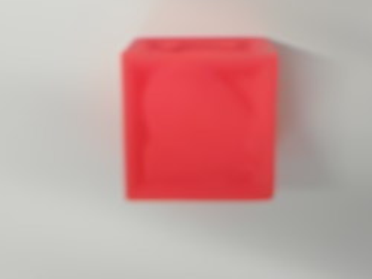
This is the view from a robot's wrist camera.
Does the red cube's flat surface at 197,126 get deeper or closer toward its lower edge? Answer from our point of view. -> Deeper
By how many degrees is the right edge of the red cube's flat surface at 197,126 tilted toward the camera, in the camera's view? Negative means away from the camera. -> -3
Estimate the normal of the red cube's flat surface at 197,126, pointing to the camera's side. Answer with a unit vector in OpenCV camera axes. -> (0.03, 0.19, -0.98)
